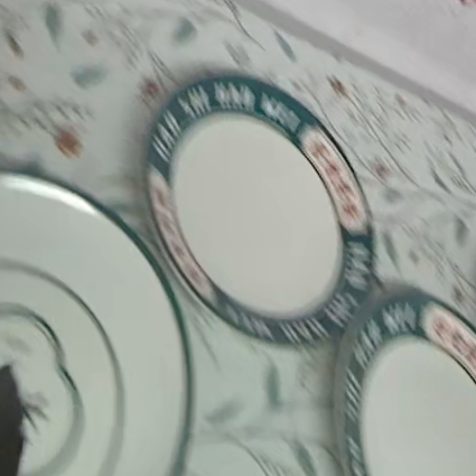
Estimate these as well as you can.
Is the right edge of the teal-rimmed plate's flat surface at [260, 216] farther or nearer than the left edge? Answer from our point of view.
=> farther
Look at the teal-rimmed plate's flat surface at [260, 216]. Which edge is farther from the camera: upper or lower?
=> the upper edge
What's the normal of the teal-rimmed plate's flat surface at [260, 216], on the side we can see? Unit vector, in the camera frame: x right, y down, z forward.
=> [0.52, -0.40, -0.75]
